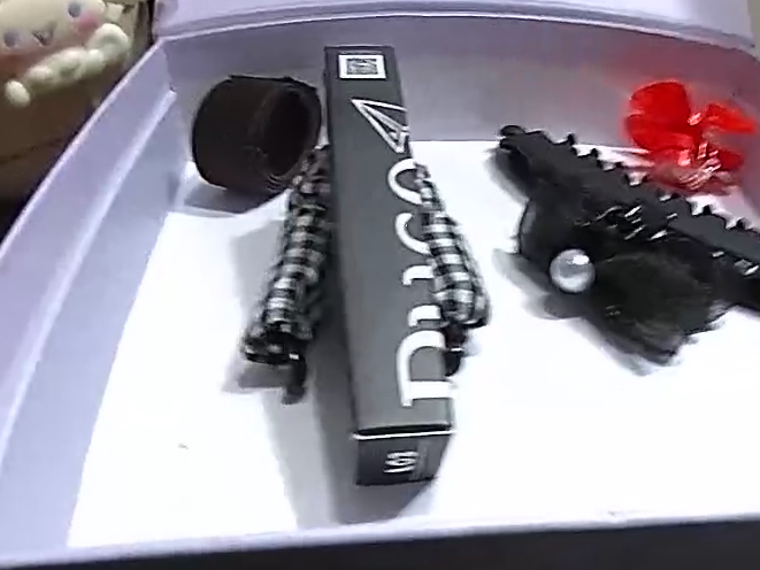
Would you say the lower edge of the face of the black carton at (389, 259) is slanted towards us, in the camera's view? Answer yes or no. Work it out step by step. Normal (right, down, forward): (0.05, -0.59, -0.81)
Result: Yes.
